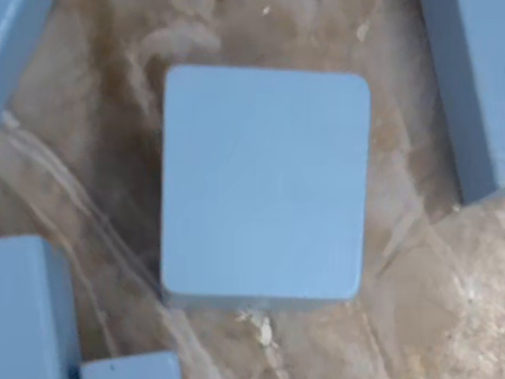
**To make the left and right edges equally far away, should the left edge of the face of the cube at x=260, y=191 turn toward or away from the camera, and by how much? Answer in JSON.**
{"turn": "away", "degrees": 7}

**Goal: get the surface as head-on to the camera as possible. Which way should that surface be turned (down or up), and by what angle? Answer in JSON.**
{"turn": "down", "degrees": 10}

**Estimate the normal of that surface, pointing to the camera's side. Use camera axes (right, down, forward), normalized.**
(0.12, -0.18, -0.98)

